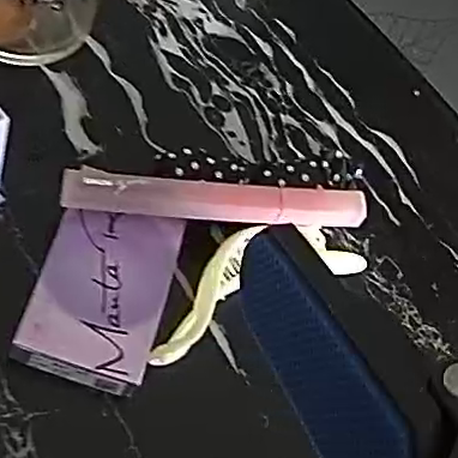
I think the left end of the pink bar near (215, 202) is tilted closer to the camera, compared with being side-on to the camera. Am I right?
Yes.

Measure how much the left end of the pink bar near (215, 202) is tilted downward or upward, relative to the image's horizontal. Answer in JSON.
{"direction": "up", "degrees": 4}

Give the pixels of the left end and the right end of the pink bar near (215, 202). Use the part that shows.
(62, 189) and (367, 210)

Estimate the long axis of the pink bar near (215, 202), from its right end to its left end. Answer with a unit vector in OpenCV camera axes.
x=-0.97, y=-0.08, z=-0.24

